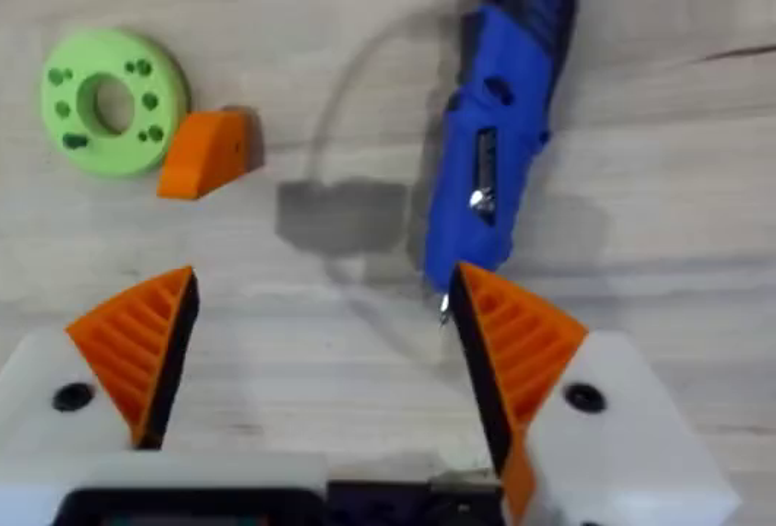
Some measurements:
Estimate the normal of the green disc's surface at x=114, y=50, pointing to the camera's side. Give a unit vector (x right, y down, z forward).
x=-0.04, y=0.30, z=-0.95
